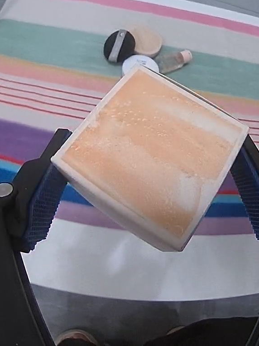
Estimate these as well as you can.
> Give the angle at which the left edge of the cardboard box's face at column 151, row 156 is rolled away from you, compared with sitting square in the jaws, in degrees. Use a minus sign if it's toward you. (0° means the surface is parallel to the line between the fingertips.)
-3
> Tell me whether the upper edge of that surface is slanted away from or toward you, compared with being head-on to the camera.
away from me
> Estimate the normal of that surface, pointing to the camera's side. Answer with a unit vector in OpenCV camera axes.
[0.01, -0.20, -0.98]
